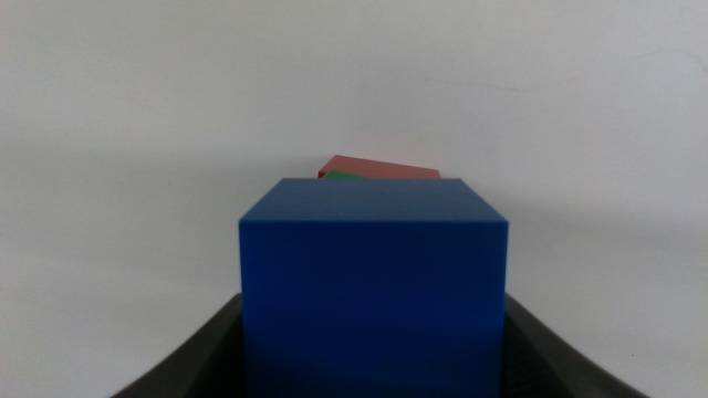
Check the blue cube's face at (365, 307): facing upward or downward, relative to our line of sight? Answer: downward
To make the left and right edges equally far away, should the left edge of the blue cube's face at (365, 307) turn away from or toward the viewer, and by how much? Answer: turn it away from the viewer by 2°
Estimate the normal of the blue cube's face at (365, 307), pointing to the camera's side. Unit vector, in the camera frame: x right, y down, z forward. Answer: [0.01, 0.18, -0.98]
